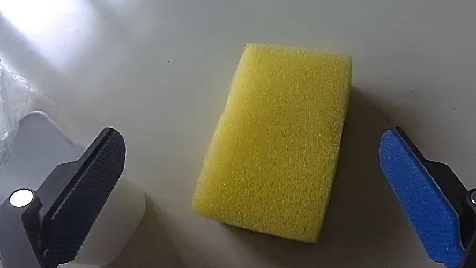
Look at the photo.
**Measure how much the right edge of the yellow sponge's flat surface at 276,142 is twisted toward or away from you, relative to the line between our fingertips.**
9 degrees toward.

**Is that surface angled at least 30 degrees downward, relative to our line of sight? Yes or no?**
No.

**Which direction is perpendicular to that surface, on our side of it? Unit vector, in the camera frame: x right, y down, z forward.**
(-0.20, -0.35, -0.92)

